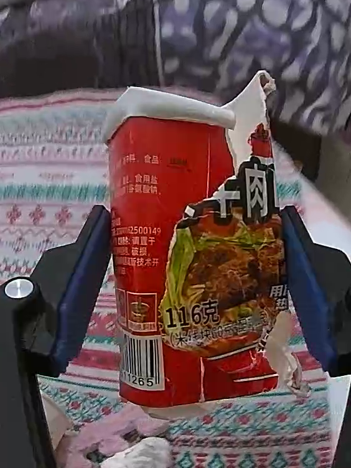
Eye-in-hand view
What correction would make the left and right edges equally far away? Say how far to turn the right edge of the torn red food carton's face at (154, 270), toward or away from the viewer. turn it 3 deg toward the viewer
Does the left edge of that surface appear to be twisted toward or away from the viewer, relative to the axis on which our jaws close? toward
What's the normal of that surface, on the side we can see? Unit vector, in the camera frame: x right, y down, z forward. (0.10, -0.03, -0.99)
